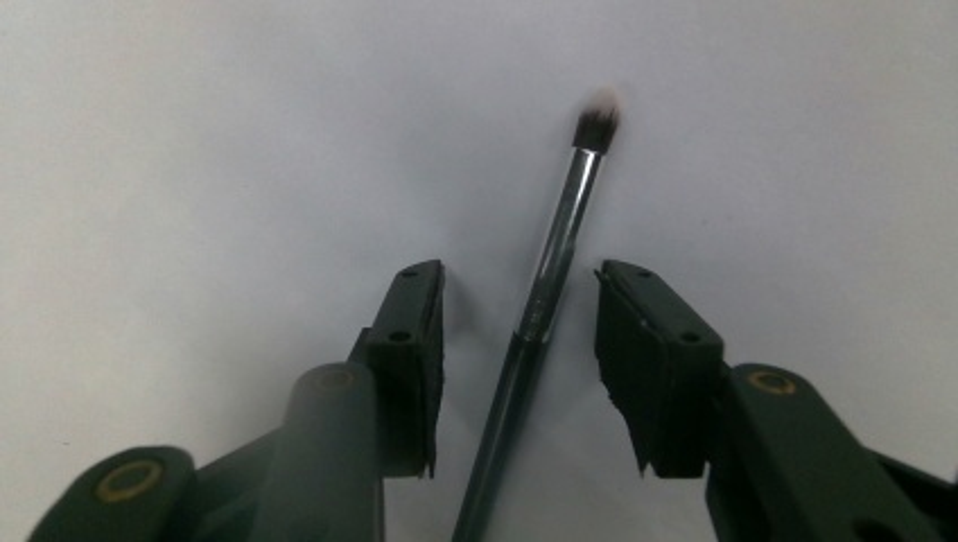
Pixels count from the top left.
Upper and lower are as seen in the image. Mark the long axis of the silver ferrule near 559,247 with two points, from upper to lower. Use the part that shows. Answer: 588,150 and 531,341
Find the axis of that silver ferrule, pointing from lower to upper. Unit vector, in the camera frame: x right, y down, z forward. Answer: x=0.25, y=-0.94, z=-0.22
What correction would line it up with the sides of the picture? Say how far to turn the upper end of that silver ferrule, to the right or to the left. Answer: Turn it left by 17 degrees
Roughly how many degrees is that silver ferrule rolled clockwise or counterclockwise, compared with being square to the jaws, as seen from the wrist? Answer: CW by 14 degrees
